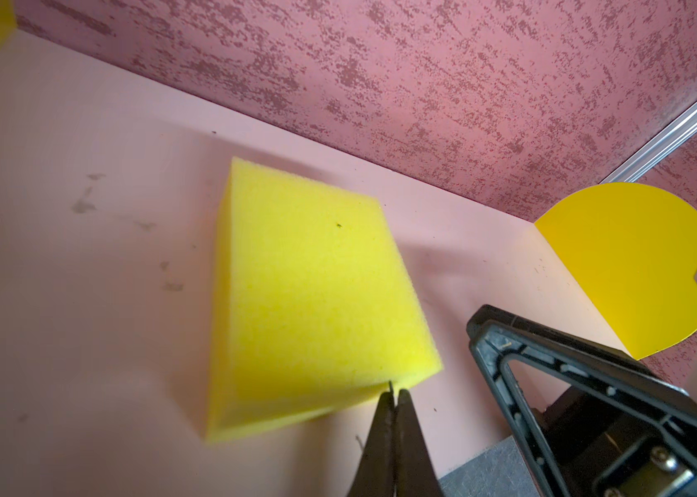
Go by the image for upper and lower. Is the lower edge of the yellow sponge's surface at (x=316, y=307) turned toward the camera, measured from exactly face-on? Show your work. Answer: Normal (right, down, forward): x=0.45, y=-0.57, z=-0.69
Result: Yep
